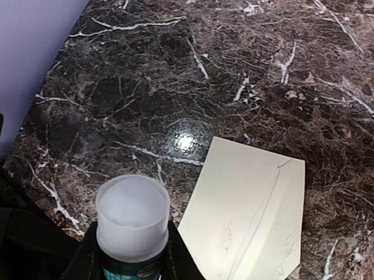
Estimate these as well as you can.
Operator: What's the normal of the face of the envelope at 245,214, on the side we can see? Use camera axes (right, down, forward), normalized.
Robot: [-0.30, -0.24, -0.92]
